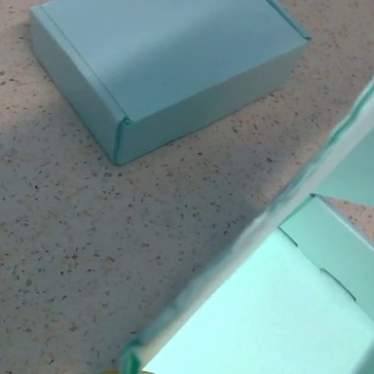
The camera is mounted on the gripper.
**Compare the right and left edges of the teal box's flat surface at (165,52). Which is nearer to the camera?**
Left.

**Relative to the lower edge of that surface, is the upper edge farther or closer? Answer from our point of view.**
Farther.

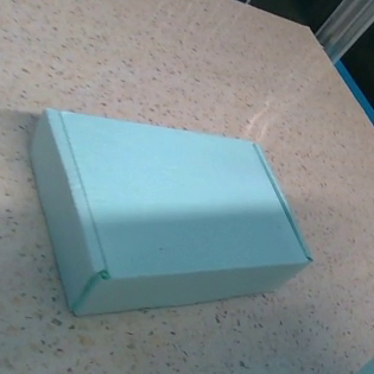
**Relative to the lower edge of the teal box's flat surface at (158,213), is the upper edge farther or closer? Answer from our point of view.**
Farther.

